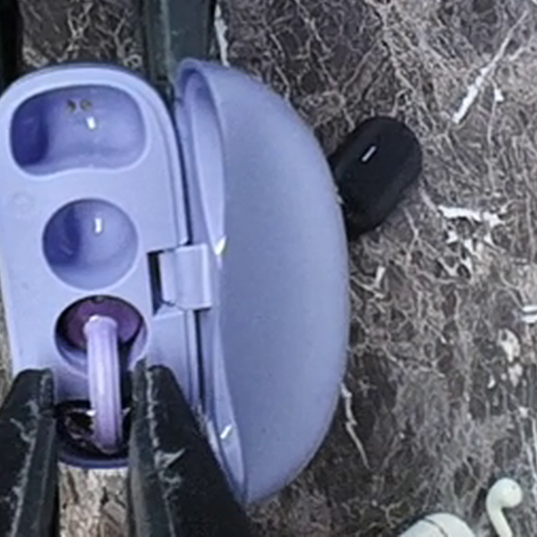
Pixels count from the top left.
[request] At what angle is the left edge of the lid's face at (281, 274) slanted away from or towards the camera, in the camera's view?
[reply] Towards by 10°.
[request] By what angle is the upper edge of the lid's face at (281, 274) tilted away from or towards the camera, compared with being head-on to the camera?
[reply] Towards by 5°.
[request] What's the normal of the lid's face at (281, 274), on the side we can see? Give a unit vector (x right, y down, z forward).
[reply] [0.16, 0.08, -0.98]
